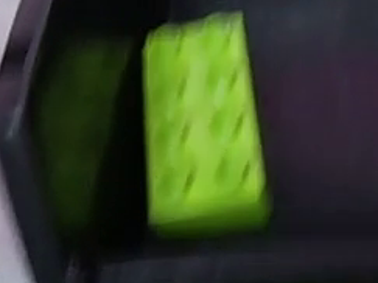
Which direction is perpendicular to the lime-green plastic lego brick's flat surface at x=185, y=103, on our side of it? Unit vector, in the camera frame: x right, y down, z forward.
[-0.27, -0.49, -0.83]
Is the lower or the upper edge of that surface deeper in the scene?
the upper edge
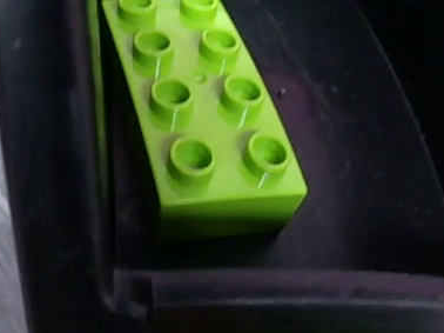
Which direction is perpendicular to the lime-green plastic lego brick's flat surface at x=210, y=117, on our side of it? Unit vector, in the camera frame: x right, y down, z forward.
[0.19, -0.53, -0.83]
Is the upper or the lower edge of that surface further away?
the upper edge
